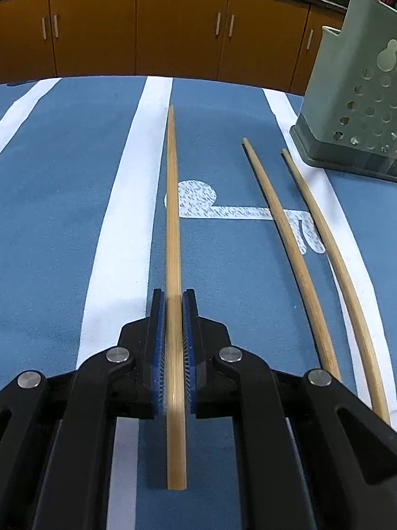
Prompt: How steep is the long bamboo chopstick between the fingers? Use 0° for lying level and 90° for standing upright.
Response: 0 degrees

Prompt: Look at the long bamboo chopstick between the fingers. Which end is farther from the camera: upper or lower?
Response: upper

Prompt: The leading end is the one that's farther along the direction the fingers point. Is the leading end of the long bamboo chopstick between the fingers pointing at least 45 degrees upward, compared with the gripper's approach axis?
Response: no

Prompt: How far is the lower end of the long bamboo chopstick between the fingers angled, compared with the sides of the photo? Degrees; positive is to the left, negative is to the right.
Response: -1

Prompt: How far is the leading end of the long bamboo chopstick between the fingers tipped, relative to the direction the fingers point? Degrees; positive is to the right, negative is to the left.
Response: -1

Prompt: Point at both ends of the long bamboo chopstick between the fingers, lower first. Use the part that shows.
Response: [177, 490] and [170, 104]

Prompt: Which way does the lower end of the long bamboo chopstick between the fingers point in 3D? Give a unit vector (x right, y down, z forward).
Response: [0.06, 0.85, -0.52]

